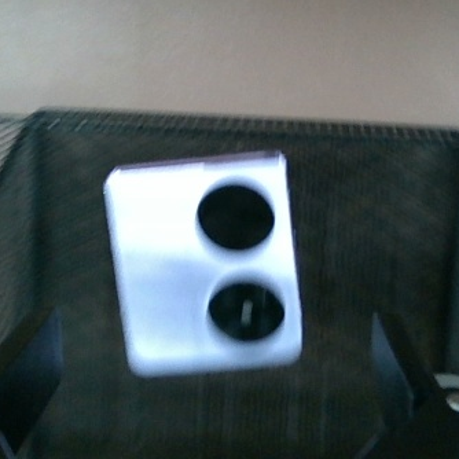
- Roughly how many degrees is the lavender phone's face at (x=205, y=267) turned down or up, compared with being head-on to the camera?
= down by 18 degrees
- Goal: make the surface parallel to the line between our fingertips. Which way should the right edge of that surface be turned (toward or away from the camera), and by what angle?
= turn it away from the camera by 2 degrees
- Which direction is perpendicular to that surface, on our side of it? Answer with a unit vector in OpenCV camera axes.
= (-0.07, 0.24, -0.97)
